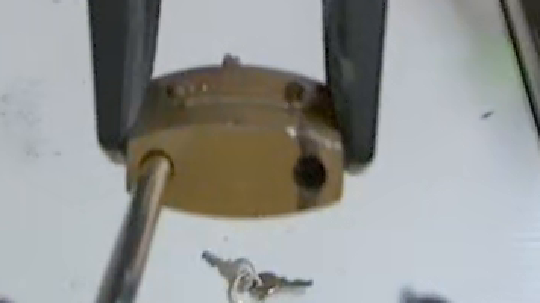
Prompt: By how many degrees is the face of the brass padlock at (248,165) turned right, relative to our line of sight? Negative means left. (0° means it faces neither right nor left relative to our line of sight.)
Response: 0

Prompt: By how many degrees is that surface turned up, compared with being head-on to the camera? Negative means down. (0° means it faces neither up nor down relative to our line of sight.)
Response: -38

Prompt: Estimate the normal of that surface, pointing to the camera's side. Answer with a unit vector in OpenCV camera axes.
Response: x=0.01, y=0.61, z=-0.79

